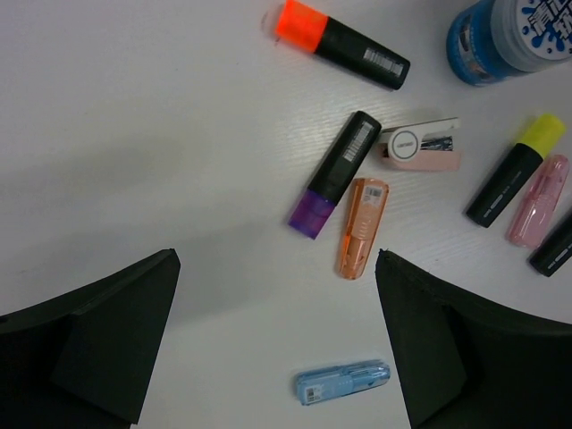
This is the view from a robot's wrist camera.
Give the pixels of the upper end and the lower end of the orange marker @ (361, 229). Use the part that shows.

(374, 179) and (348, 279)

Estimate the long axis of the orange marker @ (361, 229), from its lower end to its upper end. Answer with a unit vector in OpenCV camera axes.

[0.20, -0.96, -0.18]

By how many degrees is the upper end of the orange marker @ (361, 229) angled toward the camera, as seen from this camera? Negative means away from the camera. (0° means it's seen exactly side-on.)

10

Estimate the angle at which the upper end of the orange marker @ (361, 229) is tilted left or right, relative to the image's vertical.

14 degrees right.

